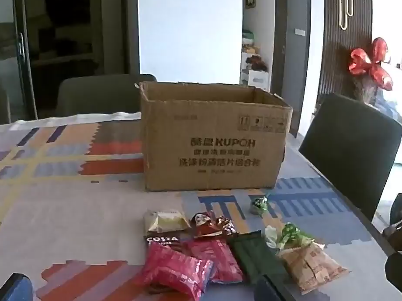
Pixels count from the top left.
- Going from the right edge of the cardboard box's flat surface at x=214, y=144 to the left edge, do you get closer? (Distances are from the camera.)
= Yes
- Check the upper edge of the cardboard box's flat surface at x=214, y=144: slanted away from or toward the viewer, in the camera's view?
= Toward
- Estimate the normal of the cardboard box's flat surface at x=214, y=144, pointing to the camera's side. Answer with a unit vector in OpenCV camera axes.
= x=0.20, y=0.44, z=-0.88
